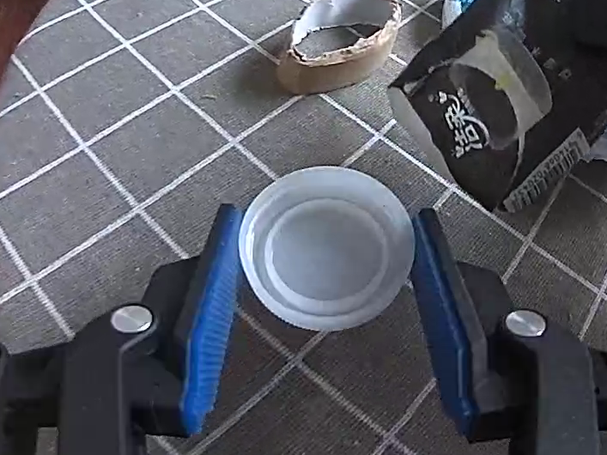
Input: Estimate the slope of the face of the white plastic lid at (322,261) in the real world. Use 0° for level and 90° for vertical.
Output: 9°
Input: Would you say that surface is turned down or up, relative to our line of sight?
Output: up
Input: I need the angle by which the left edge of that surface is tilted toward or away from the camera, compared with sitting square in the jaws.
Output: toward by 1°
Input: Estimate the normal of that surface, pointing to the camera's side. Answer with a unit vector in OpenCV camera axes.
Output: x=-0.01, y=-0.41, z=-0.91
